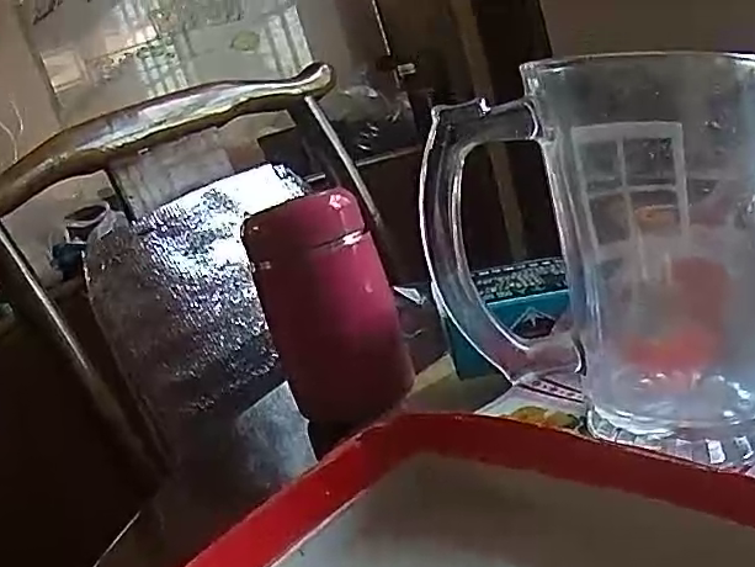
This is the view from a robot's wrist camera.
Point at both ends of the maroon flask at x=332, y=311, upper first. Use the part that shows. x=300, y=196 and x=363, y=428
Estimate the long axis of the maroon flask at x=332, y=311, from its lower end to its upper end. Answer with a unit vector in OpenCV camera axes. x=-0.22, y=-0.96, z=-0.15
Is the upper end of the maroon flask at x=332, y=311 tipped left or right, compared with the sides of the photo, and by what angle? Left by 15°.
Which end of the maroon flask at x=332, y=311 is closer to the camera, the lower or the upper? Upper.
